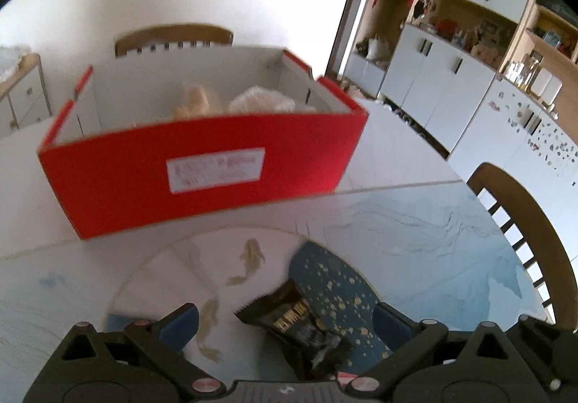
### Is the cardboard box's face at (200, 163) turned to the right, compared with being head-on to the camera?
yes

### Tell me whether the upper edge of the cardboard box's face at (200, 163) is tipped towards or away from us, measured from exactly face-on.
towards us

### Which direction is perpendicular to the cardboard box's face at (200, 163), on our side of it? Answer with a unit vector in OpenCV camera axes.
x=0.37, y=0.75, z=-0.56

